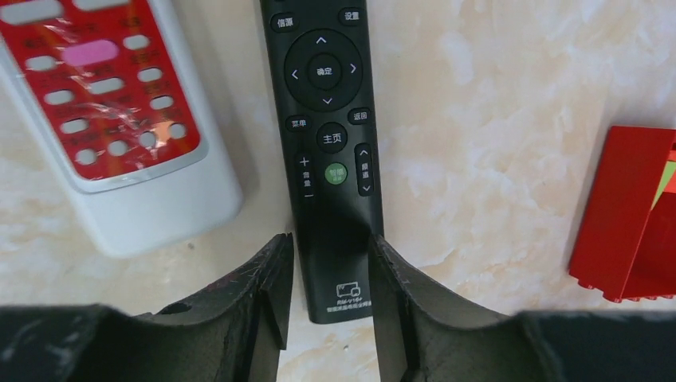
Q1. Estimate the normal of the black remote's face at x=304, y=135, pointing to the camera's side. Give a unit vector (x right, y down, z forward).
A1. (0.19, 0.23, -0.95)

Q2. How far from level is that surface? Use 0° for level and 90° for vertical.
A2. 7°

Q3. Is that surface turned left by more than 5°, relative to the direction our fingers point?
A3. No

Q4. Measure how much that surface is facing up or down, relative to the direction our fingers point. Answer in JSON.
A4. {"direction": "up", "degrees": 36}

